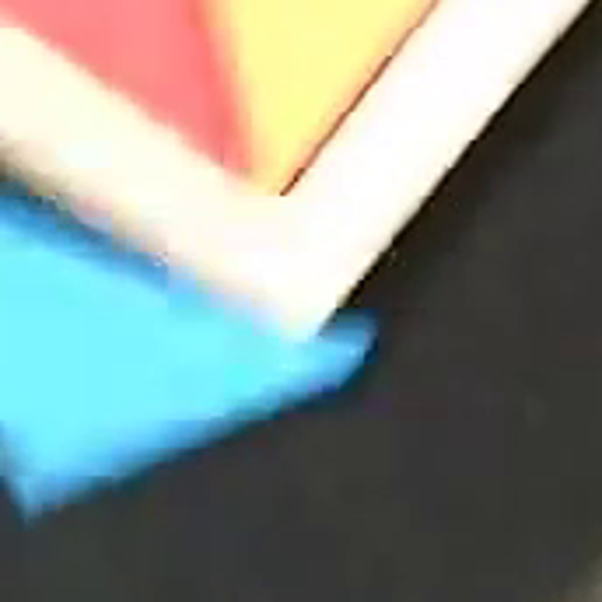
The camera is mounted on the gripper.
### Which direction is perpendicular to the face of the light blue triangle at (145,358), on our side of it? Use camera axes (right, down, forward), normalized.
x=-0.28, y=0.41, z=-0.87

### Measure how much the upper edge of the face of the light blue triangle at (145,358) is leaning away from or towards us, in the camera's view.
Towards by 28 deg.

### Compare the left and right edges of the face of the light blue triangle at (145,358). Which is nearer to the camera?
Right.

